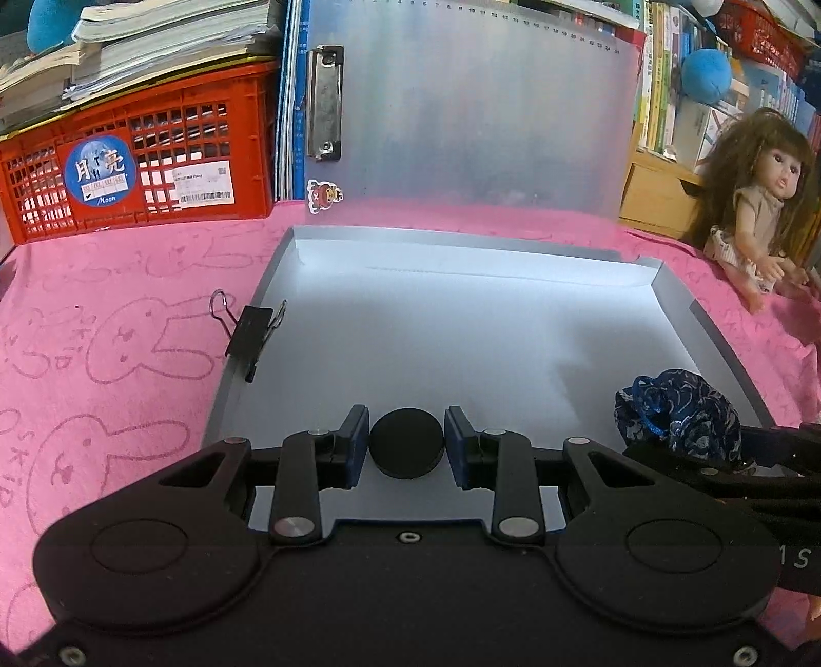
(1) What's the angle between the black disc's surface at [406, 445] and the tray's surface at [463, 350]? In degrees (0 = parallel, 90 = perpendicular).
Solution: 15°.
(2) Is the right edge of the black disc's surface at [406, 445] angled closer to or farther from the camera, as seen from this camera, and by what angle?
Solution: Closer by 3°.
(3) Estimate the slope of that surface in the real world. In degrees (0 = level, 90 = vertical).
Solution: 16°.
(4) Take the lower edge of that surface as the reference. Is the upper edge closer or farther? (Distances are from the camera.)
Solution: Farther.
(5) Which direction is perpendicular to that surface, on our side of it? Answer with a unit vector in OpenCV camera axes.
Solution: [-0.05, -0.52, -0.85]
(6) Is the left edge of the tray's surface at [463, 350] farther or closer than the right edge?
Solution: Closer.
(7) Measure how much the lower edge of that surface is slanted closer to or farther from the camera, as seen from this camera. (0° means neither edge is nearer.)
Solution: Closer by 43°.
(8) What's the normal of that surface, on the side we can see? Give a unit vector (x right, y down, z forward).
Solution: [0.10, -0.69, -0.71]
